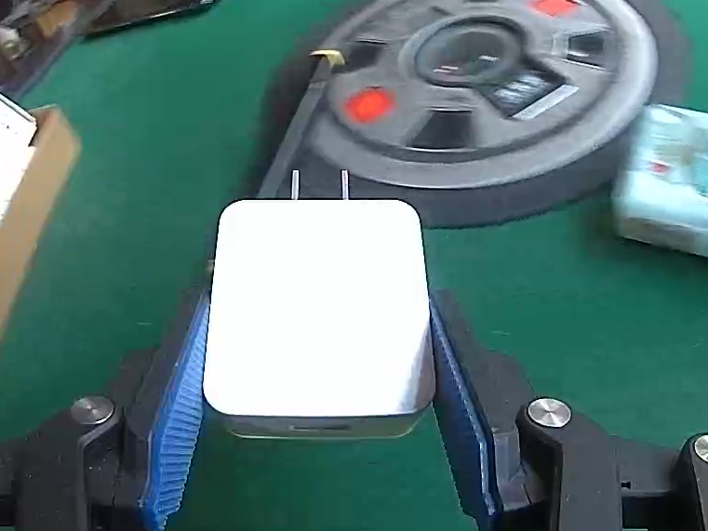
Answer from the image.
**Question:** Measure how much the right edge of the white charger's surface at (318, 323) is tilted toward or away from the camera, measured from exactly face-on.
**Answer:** away by 1°

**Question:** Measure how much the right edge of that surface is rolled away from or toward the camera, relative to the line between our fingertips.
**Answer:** away by 1°

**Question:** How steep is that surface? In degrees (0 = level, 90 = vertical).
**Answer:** 22°

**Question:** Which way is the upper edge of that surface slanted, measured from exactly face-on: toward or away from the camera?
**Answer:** away

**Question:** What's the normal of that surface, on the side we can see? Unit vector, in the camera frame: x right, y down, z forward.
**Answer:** x=0.07, y=-0.49, z=-0.87

